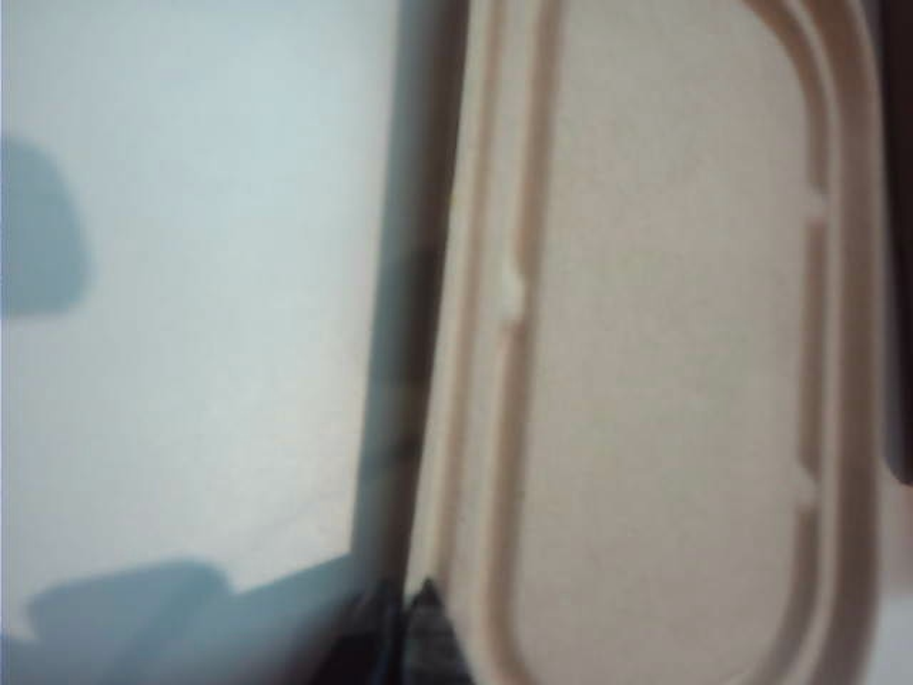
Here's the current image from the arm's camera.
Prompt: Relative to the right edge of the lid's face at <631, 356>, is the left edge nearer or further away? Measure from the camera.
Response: nearer

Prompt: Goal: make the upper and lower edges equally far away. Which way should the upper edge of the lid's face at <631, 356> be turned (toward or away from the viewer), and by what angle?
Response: turn it toward the viewer by 3°

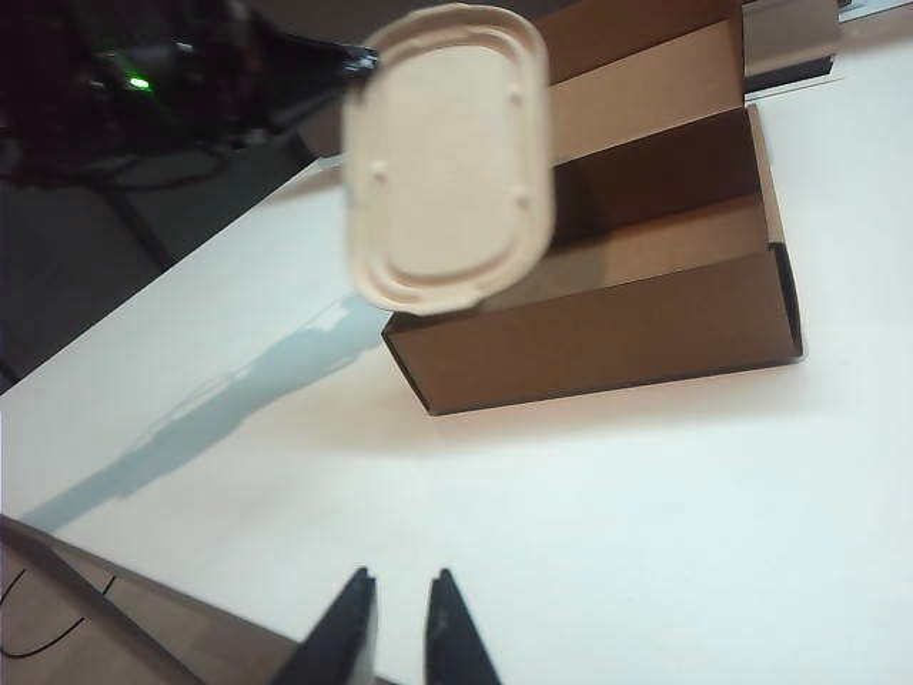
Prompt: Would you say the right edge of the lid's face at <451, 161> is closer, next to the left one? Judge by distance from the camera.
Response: yes

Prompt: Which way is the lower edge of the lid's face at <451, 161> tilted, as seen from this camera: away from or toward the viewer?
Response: toward the viewer

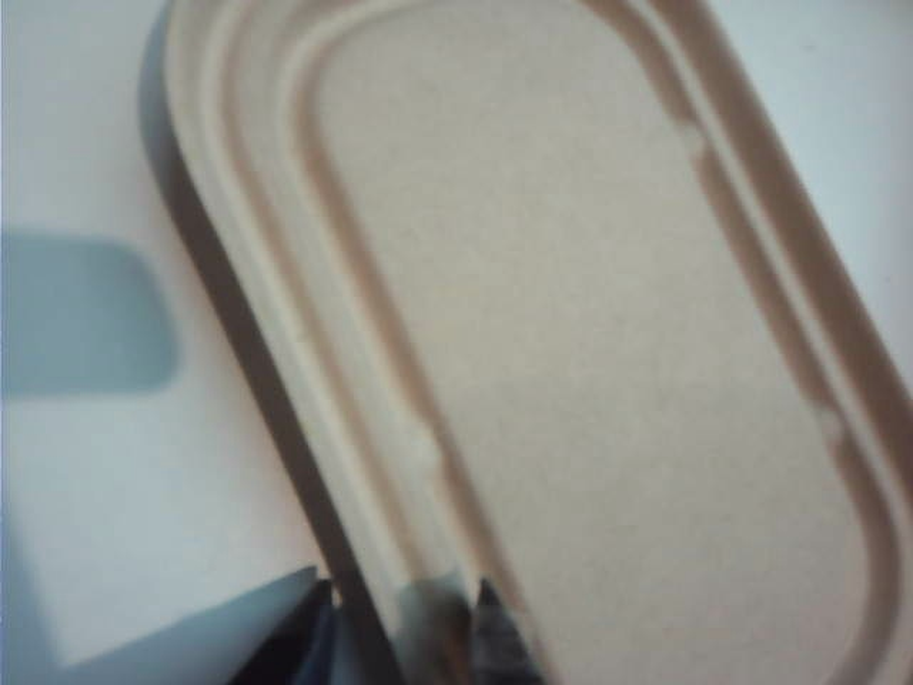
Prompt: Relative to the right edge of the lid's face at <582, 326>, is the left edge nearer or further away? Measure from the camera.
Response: nearer

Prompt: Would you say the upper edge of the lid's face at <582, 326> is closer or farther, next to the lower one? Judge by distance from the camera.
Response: farther

